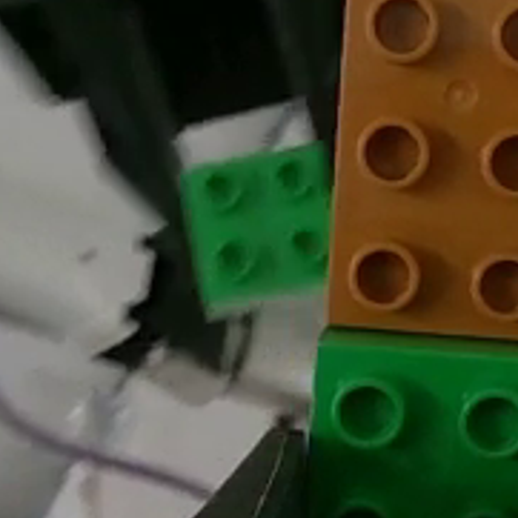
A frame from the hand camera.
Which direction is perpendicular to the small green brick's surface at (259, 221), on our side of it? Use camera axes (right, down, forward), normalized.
(-0.13, -0.35, -0.93)
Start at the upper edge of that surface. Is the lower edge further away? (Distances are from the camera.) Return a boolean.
False
